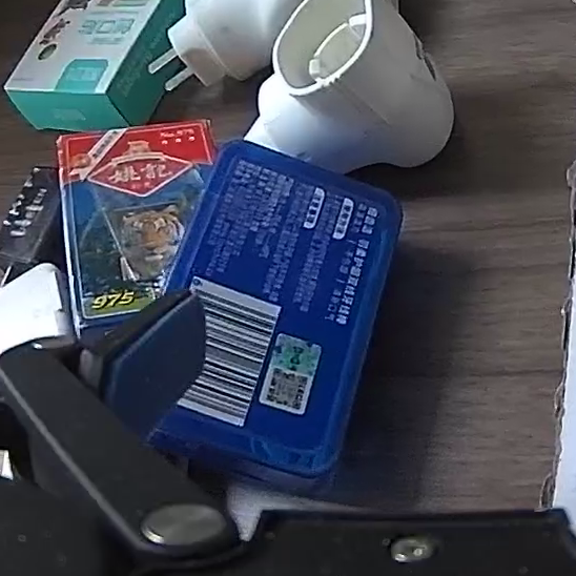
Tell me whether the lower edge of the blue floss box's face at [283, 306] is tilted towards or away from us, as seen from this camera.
towards

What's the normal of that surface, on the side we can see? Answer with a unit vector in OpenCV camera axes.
x=0.12, y=-0.30, z=-0.94

